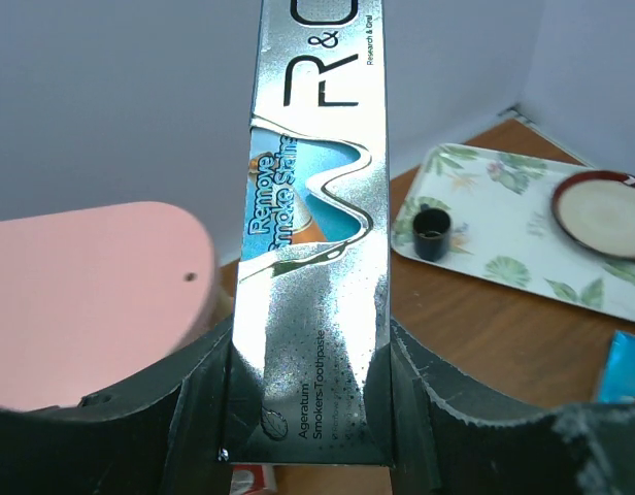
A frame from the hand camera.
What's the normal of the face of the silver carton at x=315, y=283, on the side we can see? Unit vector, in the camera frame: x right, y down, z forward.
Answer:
[-0.07, -0.35, -0.93]
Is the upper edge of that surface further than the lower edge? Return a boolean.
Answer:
True
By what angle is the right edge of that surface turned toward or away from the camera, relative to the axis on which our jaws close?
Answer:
3° toward.
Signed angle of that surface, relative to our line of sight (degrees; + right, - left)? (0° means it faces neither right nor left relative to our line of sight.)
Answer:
-5
